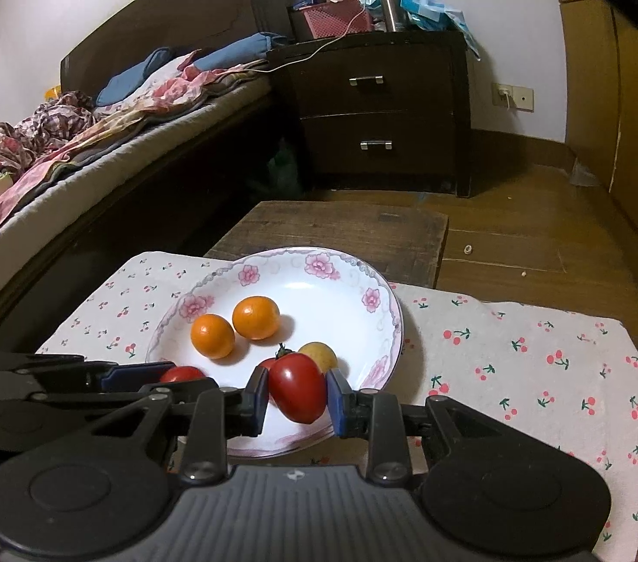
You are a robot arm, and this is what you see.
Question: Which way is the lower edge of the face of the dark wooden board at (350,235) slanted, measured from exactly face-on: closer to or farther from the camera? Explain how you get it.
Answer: Normal (right, down, forward): [-0.18, -0.75, -0.64]
Result: Closer to the camera

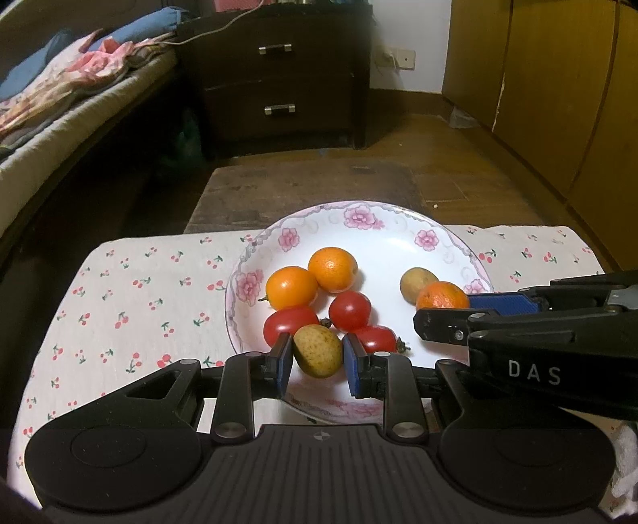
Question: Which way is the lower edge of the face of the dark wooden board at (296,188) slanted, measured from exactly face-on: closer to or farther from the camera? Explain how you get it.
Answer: Normal (right, down, forward): [-0.03, -0.68, -0.73]
Result: Closer to the camera

